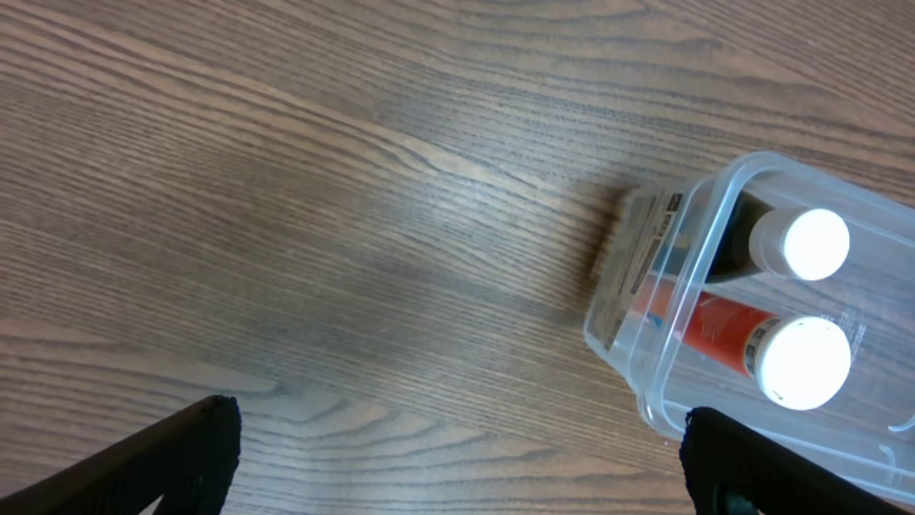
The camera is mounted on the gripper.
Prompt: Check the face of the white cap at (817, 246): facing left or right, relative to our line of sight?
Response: Right.

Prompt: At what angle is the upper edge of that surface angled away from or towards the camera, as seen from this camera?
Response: Towards by 4°.

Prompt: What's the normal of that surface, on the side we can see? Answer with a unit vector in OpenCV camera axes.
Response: x=0.10, y=0.07, z=-0.99

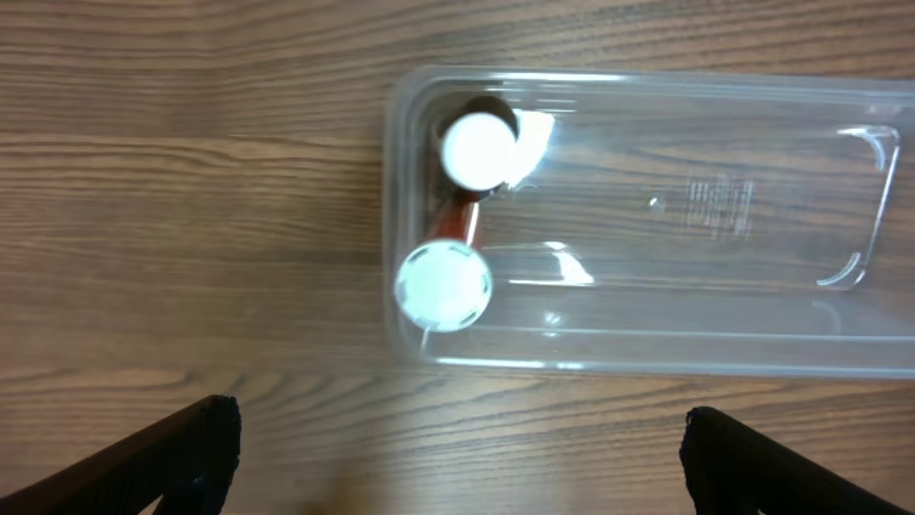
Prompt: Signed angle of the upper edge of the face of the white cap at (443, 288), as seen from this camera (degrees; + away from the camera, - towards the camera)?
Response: -18

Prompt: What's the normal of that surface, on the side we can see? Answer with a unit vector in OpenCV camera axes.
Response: x=-0.09, y=0.25, z=-0.97

